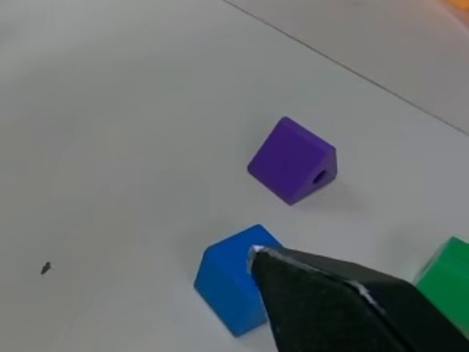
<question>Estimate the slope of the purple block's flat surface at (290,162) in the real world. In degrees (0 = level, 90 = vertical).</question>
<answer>64 degrees</answer>
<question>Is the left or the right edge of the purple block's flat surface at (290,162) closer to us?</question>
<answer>The right edge</answer>
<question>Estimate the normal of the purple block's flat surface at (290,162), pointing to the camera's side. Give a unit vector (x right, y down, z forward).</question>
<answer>[-0.53, 0.02, -0.84]</answer>
